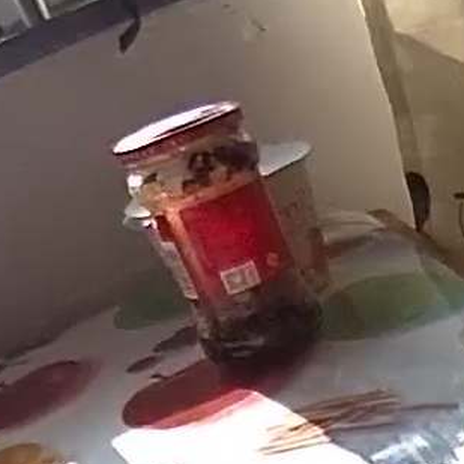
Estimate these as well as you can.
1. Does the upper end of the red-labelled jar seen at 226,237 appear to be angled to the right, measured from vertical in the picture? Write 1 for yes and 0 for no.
0
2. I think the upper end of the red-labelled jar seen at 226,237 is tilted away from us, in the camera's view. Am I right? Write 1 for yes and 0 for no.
0
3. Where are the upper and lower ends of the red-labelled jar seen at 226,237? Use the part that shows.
172,115 and 278,361
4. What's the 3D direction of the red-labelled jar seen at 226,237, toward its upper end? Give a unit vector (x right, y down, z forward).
(-0.37, -0.90, -0.22)
